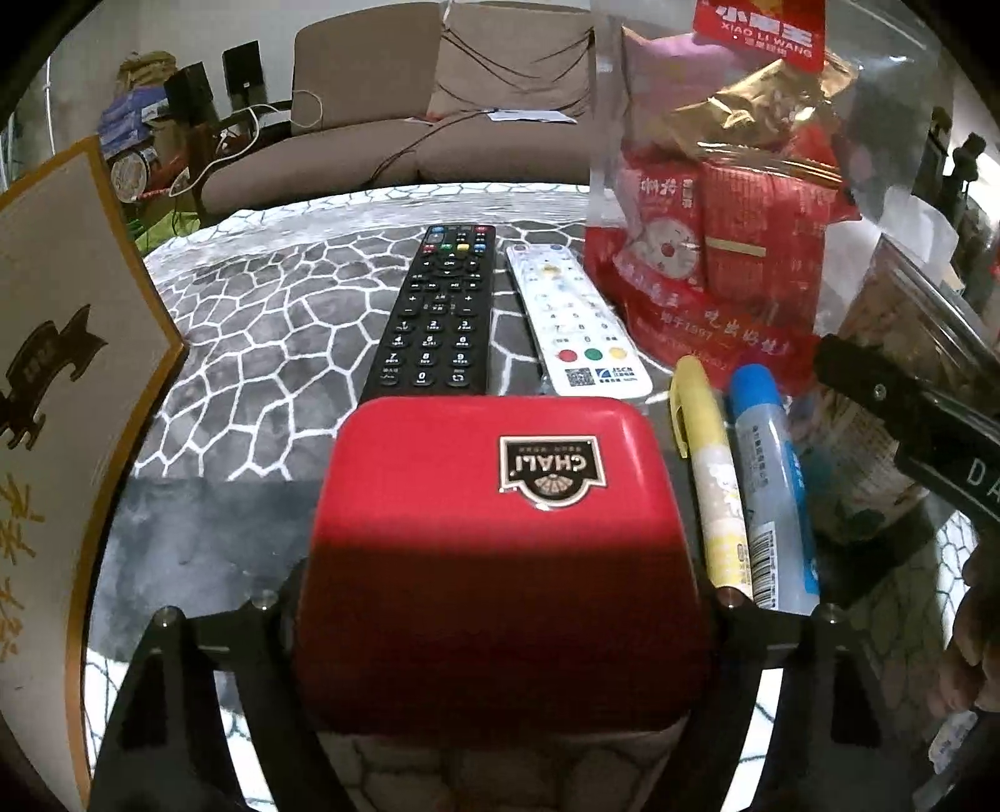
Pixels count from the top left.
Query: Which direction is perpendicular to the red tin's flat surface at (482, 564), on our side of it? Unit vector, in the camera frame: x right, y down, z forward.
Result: (0.03, -0.66, -0.75)
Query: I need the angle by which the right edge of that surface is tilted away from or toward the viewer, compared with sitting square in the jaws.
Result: 1 degree away
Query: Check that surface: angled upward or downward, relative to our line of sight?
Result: up
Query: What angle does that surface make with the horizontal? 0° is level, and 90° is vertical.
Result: 2 degrees
